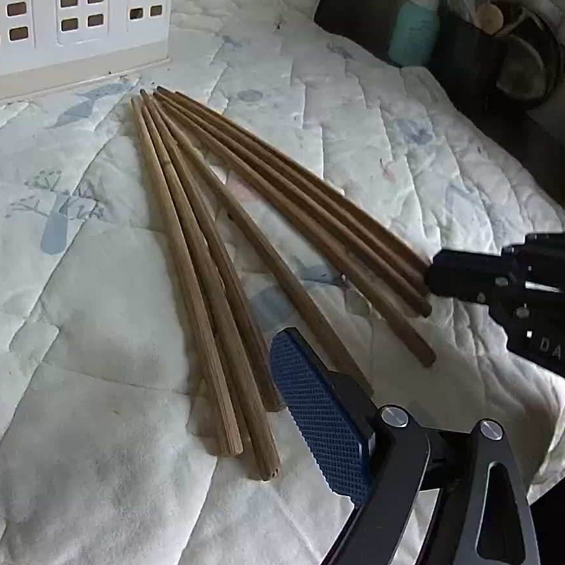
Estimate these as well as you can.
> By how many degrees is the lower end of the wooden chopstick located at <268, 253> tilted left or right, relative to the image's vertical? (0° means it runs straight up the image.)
Right by 36°
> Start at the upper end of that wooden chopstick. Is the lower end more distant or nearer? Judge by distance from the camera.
Nearer
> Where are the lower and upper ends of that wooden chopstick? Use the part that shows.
<365, 399> and <158, 115>
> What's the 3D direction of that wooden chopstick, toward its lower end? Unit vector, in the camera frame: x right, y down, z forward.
[0.55, 0.75, -0.36]
